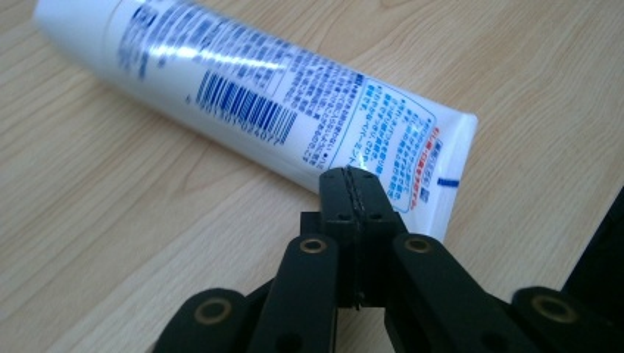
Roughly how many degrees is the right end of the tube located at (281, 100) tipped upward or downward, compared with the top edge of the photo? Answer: down by 22°
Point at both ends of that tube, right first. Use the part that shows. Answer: (474, 178) and (36, 2)
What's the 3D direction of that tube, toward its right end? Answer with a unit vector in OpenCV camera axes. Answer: [0.93, 0.36, 0.05]
